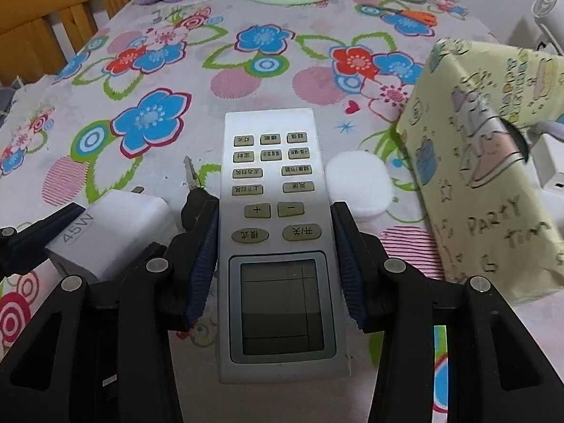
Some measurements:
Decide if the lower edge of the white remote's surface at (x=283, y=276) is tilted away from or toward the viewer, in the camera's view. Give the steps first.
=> Normal (right, down, forward): x=-0.08, y=-0.43, z=-0.90
Result: toward the viewer
